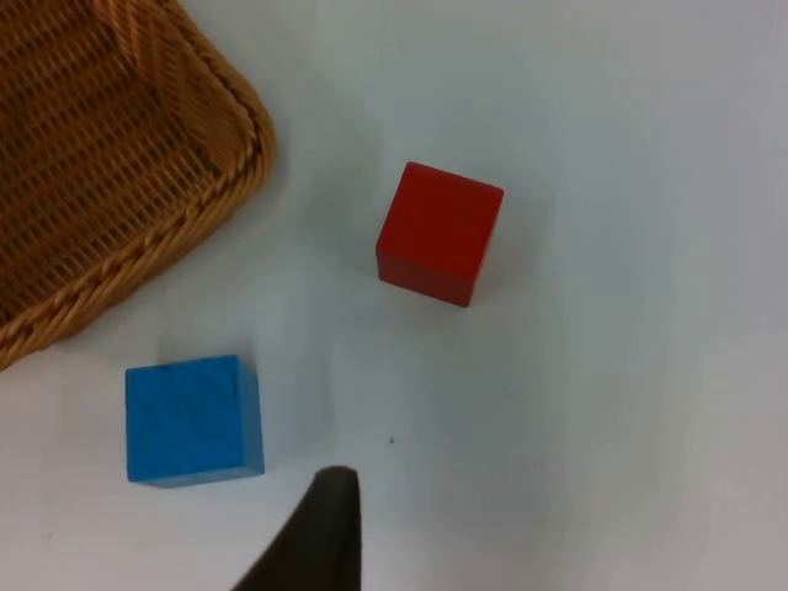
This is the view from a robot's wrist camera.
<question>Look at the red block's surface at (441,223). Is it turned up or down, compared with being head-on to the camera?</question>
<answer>up</answer>
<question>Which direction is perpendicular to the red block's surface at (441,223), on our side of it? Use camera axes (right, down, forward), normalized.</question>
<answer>(-0.01, -0.31, -0.95)</answer>
